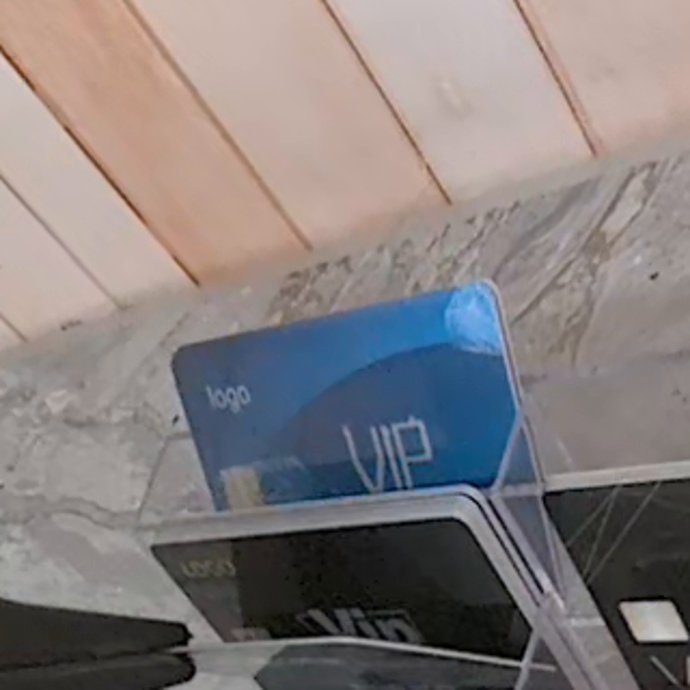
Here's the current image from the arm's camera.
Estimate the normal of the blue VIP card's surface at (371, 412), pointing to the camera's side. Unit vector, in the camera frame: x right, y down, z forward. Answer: x=-0.69, y=0.03, z=-0.72
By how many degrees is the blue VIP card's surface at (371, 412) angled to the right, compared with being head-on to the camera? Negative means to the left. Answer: -43
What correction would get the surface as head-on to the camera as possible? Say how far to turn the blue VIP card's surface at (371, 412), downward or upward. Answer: Turn it upward by 5 degrees
